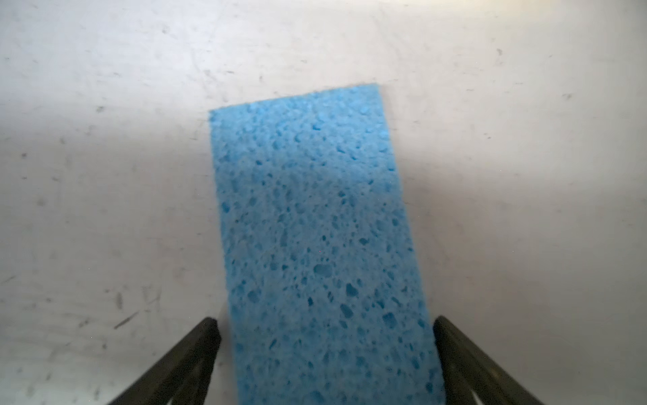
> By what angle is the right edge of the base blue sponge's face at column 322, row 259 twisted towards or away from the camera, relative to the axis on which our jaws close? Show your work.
Normal (right, down, forward): (-0.01, -0.12, -0.99)
Line between the fingertips: (1.00, 0.00, 0.02)
Result: towards by 2°
